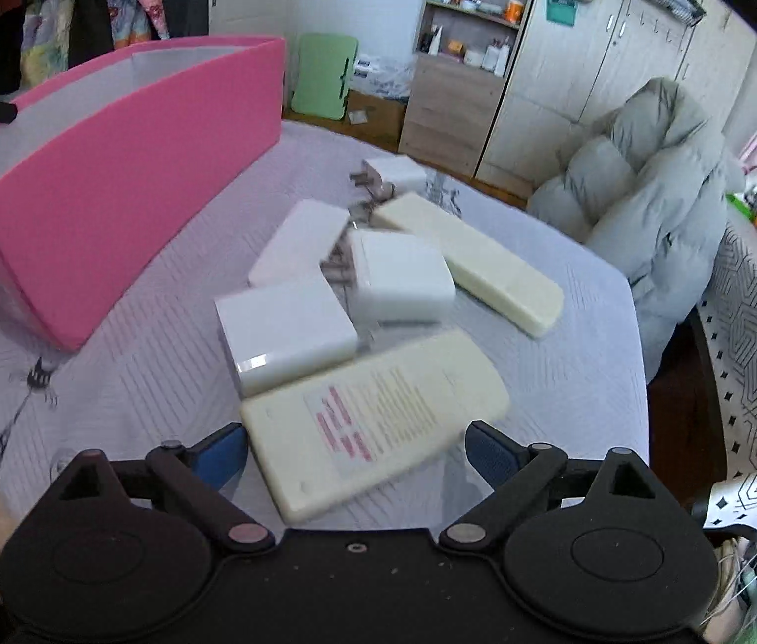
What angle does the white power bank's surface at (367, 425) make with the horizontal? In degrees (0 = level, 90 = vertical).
3°
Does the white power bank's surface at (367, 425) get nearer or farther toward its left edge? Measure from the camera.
nearer
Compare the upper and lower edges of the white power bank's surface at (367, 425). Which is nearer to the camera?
the lower edge
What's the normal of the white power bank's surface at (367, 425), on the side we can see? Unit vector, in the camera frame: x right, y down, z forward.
[0.22, -0.59, -0.78]
